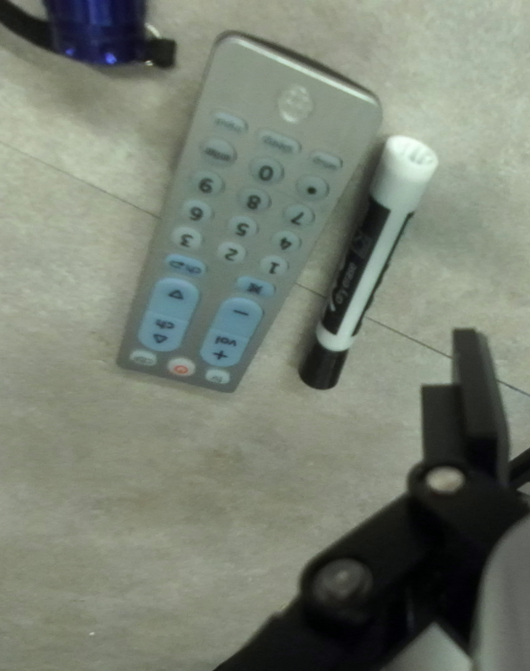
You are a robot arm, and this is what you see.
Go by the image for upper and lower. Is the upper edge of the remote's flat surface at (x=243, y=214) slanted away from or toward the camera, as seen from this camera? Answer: Toward the camera
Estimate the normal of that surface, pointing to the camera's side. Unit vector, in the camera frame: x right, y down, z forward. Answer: x=-0.12, y=0.75, z=-0.65
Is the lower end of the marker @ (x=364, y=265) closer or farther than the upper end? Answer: Farther
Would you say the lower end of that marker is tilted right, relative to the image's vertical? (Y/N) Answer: N
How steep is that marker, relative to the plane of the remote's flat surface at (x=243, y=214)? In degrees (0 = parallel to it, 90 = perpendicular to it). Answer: 2 deg
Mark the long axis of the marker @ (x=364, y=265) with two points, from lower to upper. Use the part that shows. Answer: (x=312, y=386) and (x=418, y=140)
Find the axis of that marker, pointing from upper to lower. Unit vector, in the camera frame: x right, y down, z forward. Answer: x=-0.21, y=0.65, z=0.73
